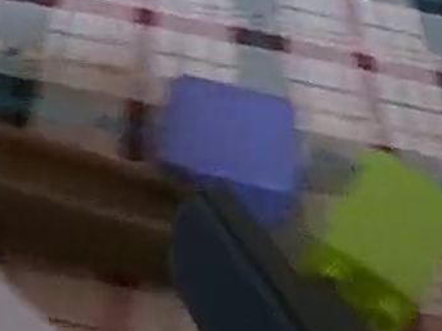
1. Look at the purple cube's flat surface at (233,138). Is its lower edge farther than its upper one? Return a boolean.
False
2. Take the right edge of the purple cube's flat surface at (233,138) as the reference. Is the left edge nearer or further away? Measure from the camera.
Nearer.
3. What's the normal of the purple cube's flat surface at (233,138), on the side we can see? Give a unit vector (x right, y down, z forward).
[0.28, -0.68, -0.67]
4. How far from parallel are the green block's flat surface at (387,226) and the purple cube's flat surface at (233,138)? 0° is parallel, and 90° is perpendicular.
3 deg.
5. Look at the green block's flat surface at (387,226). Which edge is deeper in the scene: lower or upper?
Upper.
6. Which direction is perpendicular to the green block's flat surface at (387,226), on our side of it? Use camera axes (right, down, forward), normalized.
[0.29, -0.65, -0.70]
